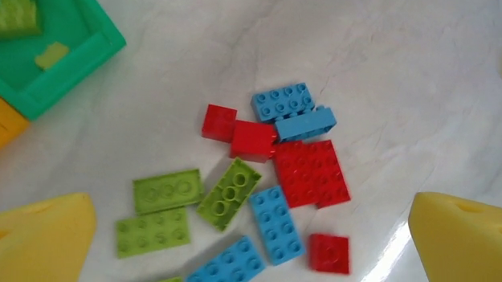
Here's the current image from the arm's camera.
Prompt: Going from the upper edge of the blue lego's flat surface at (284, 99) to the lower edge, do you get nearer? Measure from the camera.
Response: yes

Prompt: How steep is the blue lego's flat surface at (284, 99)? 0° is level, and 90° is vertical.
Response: 1 degree

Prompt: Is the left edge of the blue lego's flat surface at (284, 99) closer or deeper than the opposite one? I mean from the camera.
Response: closer

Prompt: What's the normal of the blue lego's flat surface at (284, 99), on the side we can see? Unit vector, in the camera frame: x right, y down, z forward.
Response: x=0.13, y=-0.31, z=-0.94

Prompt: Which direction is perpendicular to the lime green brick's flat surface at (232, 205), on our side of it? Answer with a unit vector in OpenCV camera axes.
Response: x=0.11, y=-0.34, z=-0.93

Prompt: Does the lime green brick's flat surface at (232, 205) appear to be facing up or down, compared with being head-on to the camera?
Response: up

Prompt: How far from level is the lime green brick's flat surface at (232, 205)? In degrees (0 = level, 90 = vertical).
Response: 2 degrees

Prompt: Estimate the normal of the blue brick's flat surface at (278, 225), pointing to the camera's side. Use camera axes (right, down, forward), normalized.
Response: x=0.13, y=-0.30, z=-0.95

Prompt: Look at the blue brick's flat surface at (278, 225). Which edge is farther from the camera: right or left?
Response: right

